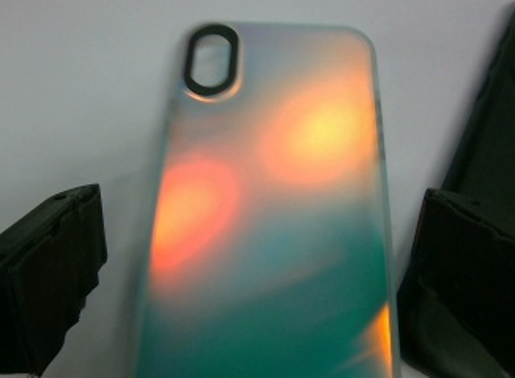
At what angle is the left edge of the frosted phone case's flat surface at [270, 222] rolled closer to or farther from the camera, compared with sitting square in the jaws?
2° farther

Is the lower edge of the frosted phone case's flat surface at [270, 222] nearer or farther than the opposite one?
Nearer

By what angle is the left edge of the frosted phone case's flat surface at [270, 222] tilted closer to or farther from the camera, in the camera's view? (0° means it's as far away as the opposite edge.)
5° closer

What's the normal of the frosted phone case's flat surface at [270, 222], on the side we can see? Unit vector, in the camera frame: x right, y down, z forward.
[0.05, -0.34, -0.94]

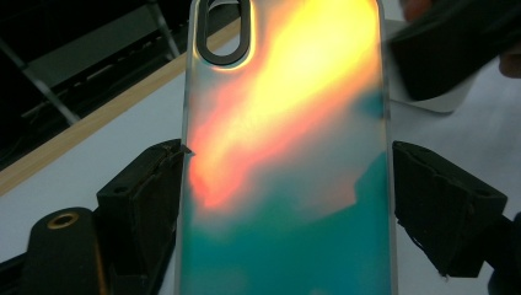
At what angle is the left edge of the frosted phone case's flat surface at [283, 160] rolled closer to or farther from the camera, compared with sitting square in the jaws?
2° closer

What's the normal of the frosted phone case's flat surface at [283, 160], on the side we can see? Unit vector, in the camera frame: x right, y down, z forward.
[0.04, -0.14, -0.99]

